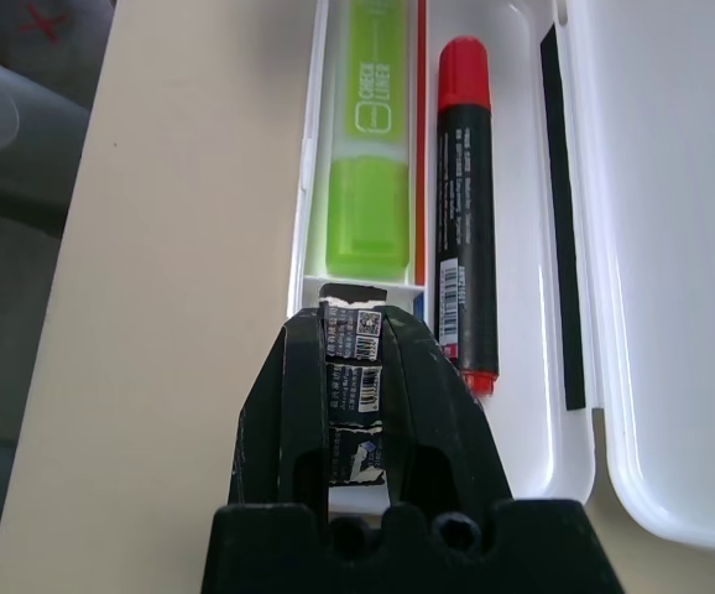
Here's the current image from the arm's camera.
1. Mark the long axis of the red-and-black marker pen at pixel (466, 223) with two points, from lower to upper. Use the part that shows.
(469, 394) and (462, 37)
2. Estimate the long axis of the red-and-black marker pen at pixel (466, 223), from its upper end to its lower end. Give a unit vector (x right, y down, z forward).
x=-0.05, y=0.96, z=-0.28
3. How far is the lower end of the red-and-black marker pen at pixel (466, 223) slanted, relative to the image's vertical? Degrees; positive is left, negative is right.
-1
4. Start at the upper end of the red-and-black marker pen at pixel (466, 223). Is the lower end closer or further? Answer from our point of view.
Closer
